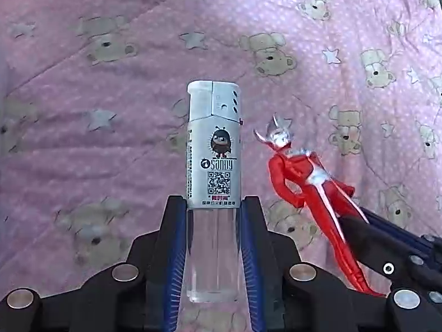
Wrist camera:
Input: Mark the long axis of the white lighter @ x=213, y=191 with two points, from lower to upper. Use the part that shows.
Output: x=209, y=302 and x=217, y=80
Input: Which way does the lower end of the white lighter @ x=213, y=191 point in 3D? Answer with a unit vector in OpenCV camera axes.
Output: (-0.03, 1.00, -0.03)
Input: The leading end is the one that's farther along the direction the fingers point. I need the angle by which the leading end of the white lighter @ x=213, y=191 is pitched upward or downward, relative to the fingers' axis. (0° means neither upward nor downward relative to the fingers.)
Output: Up by 65°
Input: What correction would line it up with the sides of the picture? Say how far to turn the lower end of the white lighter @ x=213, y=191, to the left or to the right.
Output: Turn it right by 2°
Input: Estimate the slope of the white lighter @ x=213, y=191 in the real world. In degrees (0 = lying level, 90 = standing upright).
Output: 13°
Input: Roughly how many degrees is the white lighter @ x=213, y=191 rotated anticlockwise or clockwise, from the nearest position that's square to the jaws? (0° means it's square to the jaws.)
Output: Clockwise by 2°
